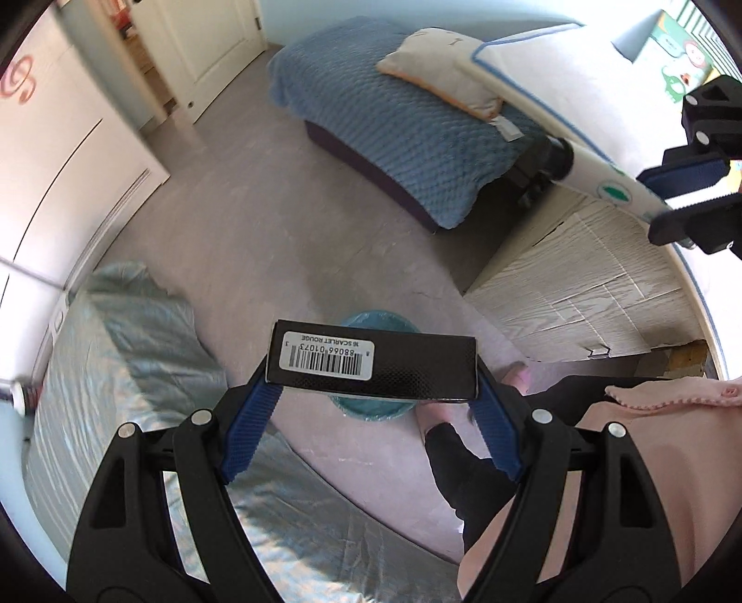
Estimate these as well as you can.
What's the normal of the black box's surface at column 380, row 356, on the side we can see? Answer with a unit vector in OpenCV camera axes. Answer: x=0.00, y=-0.37, z=-0.93
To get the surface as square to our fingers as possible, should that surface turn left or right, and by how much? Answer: turn it right by 1 deg
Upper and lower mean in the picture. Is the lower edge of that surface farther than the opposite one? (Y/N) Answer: N
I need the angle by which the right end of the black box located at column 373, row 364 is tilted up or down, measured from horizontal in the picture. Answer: down by 6 deg
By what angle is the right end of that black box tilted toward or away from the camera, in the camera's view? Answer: 0 deg
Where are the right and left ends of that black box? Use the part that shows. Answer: column 479, row 371 and column 268, row 350
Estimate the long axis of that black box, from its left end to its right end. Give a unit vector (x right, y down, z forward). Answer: x=0.99, y=0.10, z=-0.04
